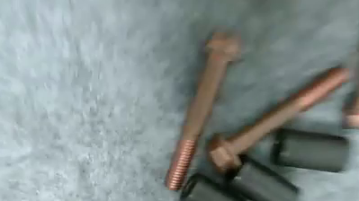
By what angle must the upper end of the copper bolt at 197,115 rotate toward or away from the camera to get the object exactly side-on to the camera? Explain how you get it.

Ends: upper 227,34; lower 170,189
Axis, lower to upper (right, down, forward): x=0.33, y=-0.94, z=-0.11
Result: Turn it away from the camera by 7 degrees.

